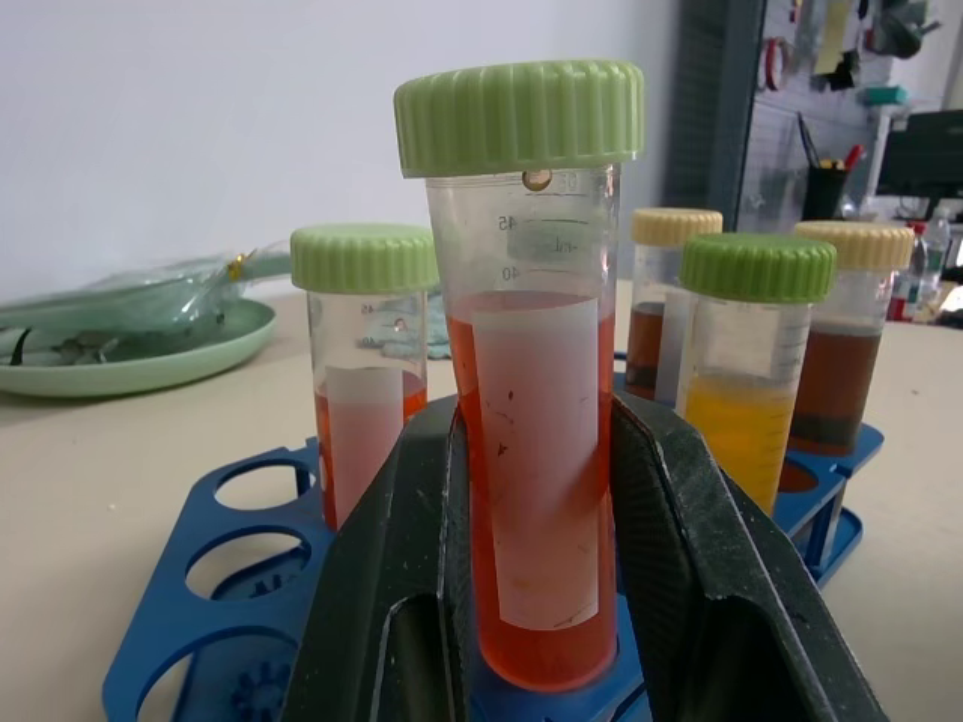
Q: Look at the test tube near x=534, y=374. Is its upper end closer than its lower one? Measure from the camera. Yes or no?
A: Yes
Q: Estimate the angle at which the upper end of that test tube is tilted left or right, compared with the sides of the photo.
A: Left by 2 degrees
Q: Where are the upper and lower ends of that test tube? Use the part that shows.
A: x=522, y=63 and x=546, y=691
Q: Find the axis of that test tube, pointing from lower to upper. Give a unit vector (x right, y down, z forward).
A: [-0.06, -0.95, -0.30]
